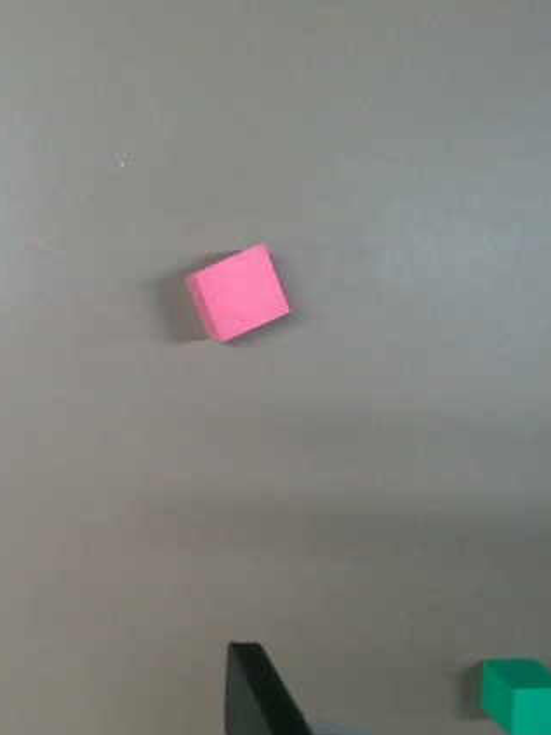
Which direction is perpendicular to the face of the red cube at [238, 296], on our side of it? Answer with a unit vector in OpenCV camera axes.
x=0.24, y=0.08, z=-0.97
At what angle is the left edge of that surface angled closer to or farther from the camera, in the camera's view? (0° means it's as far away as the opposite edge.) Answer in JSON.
{"direction": "closer", "degrees": 11}
